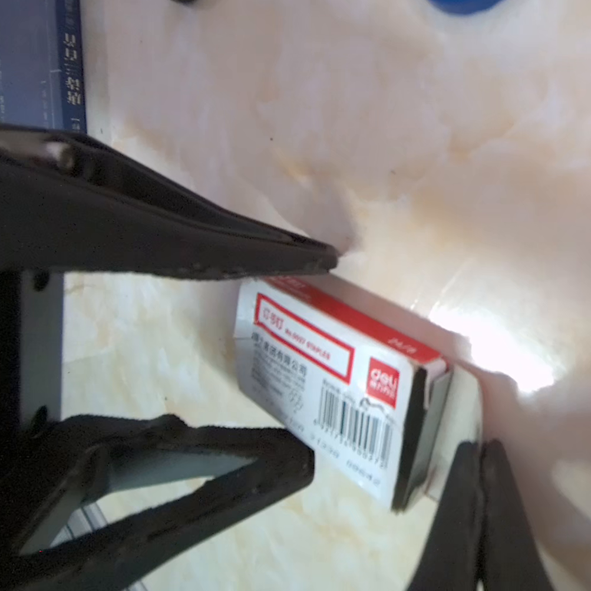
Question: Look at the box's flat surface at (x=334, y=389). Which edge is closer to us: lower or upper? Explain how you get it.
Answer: Normal (right, down, forward): x=-0.79, y=0.15, z=-0.59
Result: Upper.

